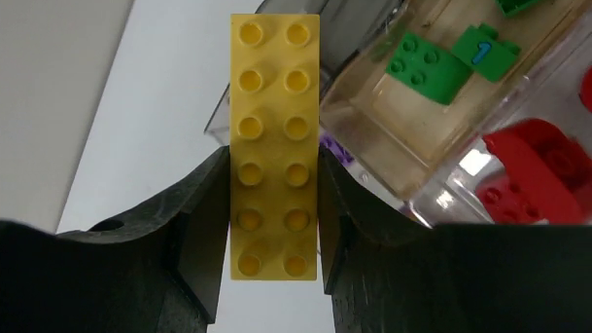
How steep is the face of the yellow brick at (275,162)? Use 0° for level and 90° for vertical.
37 degrees.
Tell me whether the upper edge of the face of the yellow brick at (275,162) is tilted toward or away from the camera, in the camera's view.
Toward.
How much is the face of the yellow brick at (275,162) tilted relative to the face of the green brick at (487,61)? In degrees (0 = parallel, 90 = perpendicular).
38 degrees.
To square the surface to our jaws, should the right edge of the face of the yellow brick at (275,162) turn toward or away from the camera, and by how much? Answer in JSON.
{"turn": "toward", "degrees": 2}
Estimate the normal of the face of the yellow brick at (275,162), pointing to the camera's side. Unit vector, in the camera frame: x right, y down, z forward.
[0.04, 0.20, -0.98]
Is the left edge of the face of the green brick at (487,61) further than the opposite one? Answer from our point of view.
Yes.
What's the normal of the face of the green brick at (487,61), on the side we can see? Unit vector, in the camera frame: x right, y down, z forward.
[-0.58, 0.16, -0.80]
